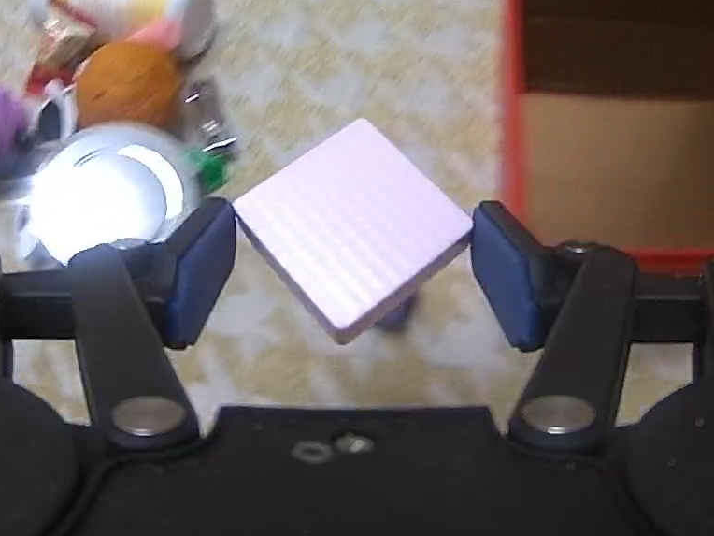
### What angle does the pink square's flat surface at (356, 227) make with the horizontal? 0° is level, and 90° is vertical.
4°

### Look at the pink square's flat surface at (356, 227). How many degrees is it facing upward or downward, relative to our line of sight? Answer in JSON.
{"direction": "up", "degrees": 31}

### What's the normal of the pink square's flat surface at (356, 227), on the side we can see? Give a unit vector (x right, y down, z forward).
(-0.02, -0.46, -0.89)

